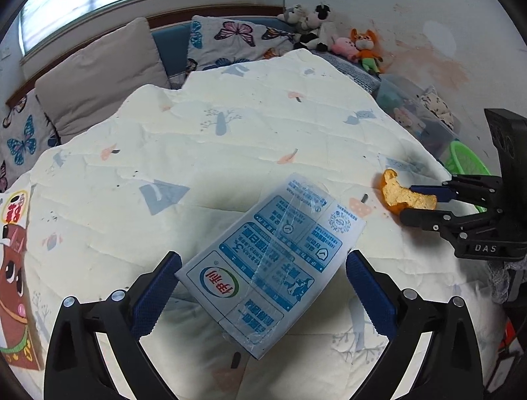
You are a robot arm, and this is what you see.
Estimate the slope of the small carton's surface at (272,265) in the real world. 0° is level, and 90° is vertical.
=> 2°
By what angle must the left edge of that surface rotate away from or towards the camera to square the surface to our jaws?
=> turn it away from the camera by 3°
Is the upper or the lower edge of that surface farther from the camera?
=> the upper edge
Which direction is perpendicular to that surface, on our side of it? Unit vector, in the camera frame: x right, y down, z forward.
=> (0.06, -0.54, -0.84)
